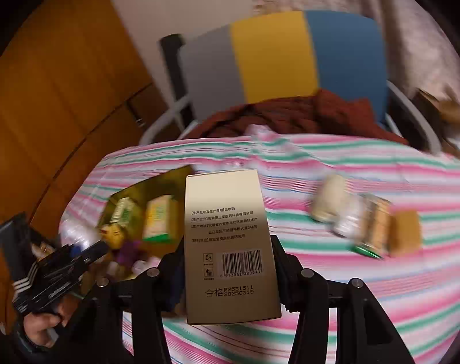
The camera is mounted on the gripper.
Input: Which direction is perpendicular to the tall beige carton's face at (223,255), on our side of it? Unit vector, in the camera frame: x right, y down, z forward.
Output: (-0.08, -0.58, -0.81)
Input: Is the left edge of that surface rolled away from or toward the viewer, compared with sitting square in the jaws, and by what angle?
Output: Away by 5 degrees
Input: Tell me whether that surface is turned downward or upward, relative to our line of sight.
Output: Up
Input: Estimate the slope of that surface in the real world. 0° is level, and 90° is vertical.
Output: 16 degrees
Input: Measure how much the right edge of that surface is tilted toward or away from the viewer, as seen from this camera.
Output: Toward by 7 degrees
